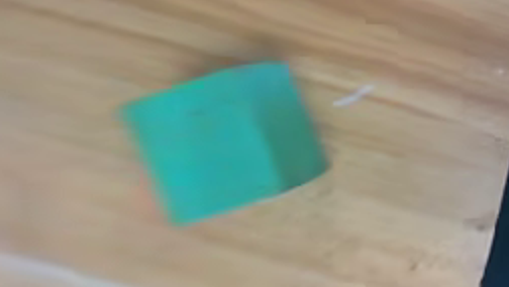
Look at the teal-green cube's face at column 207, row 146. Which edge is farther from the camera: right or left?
Left
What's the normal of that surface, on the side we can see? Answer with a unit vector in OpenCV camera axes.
[-0.44, 0.13, -0.89]
